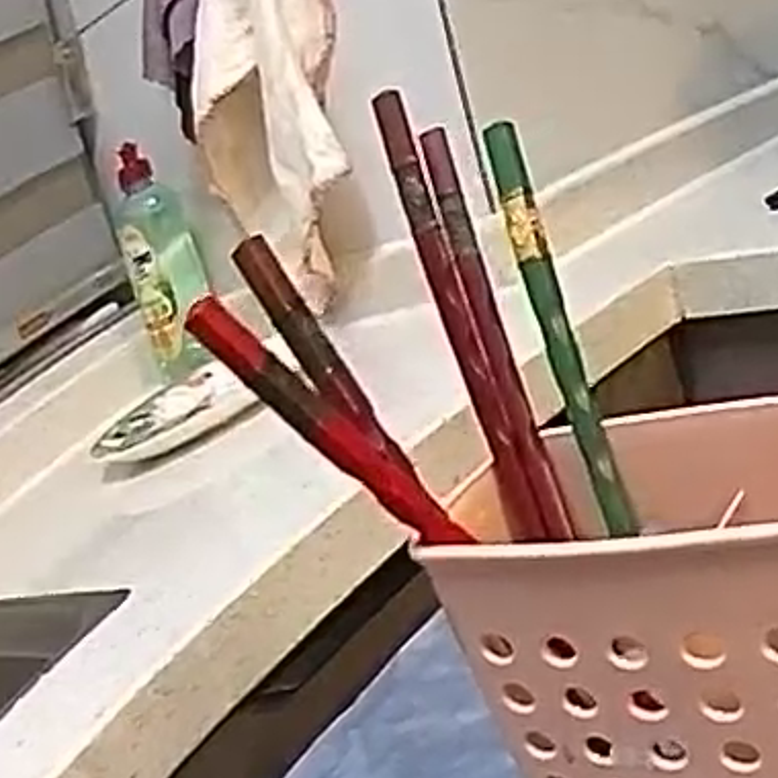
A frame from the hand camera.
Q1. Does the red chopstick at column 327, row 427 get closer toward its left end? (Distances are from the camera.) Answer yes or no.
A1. yes

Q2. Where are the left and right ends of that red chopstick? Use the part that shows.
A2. column 191, row 306 and column 467, row 547

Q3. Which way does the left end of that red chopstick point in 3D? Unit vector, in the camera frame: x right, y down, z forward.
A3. x=-0.70, y=-0.62, z=-0.35

